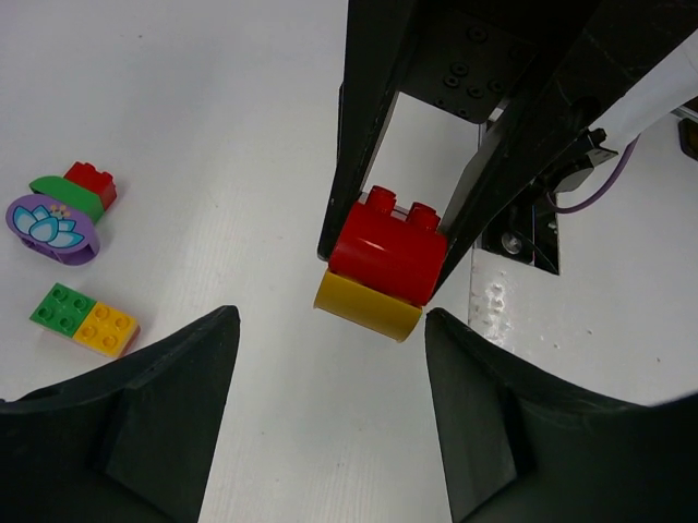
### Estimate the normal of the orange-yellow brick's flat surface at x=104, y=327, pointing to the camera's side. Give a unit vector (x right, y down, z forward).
[0.37, -0.32, -0.87]

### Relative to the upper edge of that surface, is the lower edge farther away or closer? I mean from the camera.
Closer.

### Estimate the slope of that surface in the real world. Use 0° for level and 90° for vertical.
2 degrees.

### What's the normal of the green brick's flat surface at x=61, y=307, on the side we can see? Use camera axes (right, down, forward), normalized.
[0.33, -0.35, -0.88]

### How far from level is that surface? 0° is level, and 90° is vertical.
1 degree.

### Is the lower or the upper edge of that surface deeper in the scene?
Upper.

